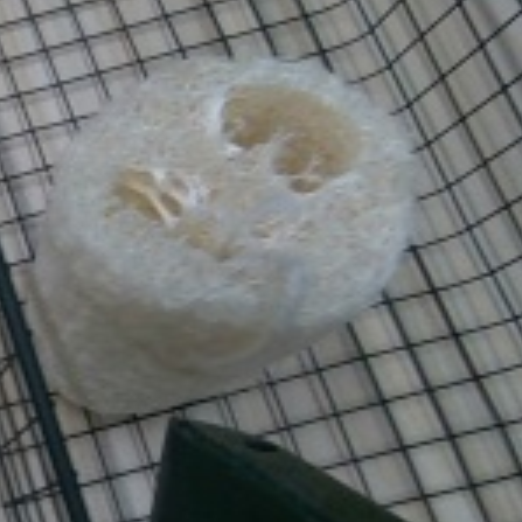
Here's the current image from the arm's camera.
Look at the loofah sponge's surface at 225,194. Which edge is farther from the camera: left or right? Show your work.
Normal (right, down, forward): (0.28, -0.53, -0.80)
Result: Right.
